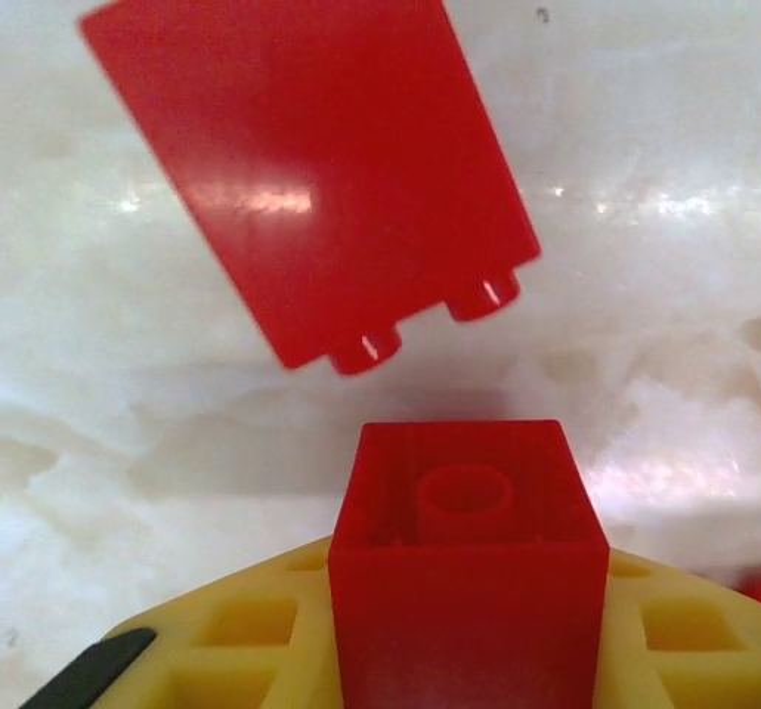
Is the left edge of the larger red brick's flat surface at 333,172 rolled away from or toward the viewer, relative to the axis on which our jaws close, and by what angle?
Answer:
5° toward the viewer
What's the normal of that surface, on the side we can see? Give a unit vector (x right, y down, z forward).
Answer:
(-0.06, 0.33, -0.94)
